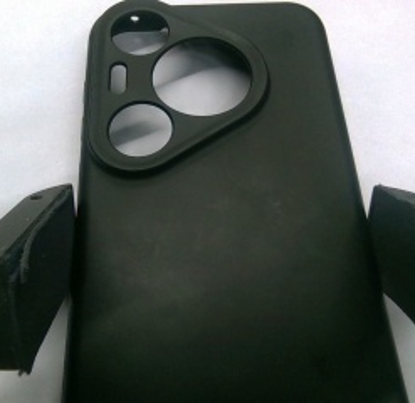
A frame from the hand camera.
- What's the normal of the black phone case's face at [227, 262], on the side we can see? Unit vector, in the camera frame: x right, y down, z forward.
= (0.05, -0.34, -0.94)
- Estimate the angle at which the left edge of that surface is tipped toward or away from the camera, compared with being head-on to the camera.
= toward by 6 degrees
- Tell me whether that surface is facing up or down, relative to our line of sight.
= up
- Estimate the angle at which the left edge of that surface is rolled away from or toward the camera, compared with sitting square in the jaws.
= away by 1 degree
